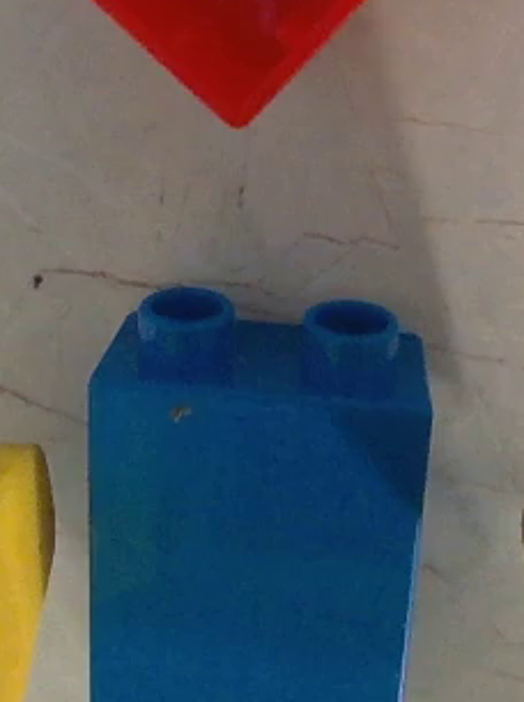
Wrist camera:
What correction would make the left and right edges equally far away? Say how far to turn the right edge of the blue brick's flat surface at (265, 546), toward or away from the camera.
turn it 6° away from the camera
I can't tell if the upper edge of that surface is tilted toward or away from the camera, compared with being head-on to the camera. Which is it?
toward the camera
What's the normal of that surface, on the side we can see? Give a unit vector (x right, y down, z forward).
[-0.09, 0.45, -0.89]
